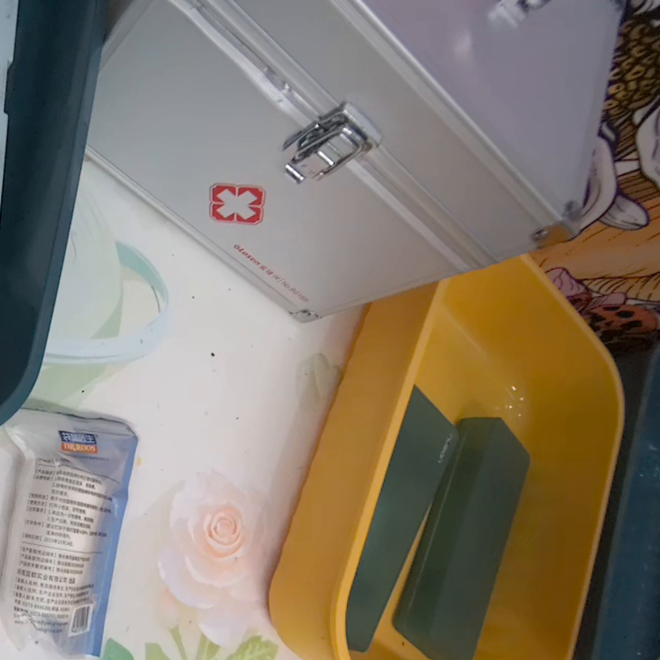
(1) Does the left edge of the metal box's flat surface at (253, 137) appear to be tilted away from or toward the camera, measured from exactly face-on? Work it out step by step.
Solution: Normal (right, down, forward): (-0.17, 0.83, -0.53)
Result: Away.
